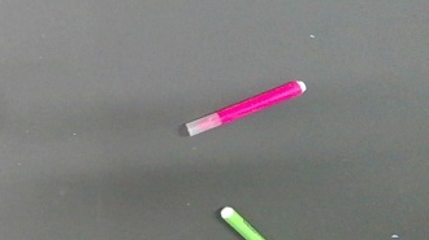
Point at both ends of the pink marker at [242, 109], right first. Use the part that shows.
[305, 84] and [183, 132]
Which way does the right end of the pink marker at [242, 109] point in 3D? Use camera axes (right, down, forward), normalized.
(0.90, -0.38, 0.21)
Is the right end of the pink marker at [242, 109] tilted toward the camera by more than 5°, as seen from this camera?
No
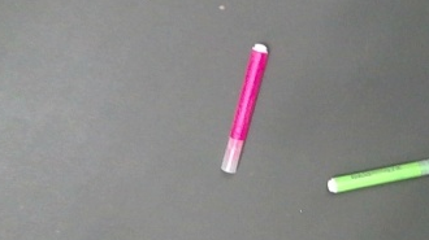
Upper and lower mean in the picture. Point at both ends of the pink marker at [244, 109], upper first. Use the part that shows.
[262, 44] and [227, 172]
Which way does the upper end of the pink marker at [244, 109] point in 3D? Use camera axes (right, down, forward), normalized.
(0.25, -0.96, -0.14)
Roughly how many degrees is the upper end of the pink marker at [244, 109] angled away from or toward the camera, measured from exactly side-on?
6° toward
